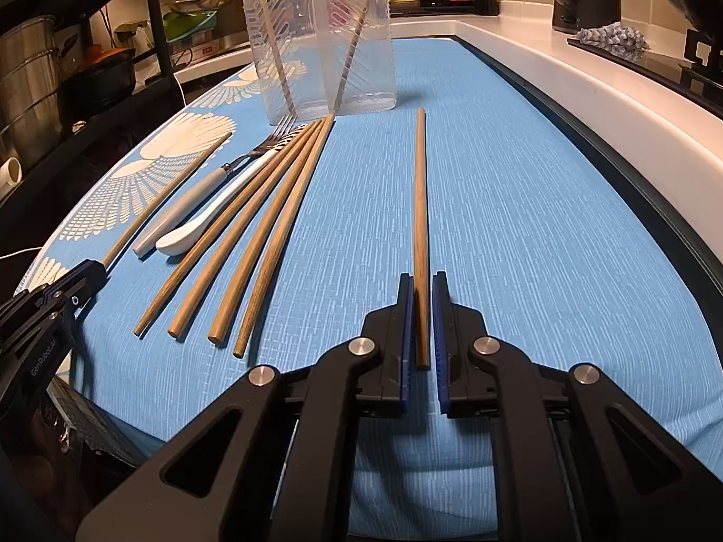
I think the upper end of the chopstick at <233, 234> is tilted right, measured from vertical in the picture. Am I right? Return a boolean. true
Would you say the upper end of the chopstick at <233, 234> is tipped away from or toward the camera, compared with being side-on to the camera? away from the camera
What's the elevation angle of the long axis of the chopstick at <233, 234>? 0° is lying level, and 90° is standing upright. 1 degree
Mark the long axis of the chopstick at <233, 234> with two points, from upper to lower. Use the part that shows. <305, 138> and <173, 337>
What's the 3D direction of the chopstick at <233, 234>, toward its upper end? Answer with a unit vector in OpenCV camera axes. (0.18, -0.73, 0.66)
